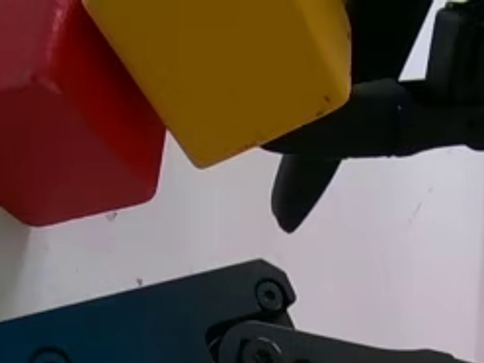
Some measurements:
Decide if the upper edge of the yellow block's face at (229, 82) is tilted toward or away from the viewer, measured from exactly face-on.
Toward

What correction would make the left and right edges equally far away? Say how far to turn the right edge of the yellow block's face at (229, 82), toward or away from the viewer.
Turn it away from the viewer by 6 deg

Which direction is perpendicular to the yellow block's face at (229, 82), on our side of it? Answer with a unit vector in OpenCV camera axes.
[-0.09, 0.54, -0.83]

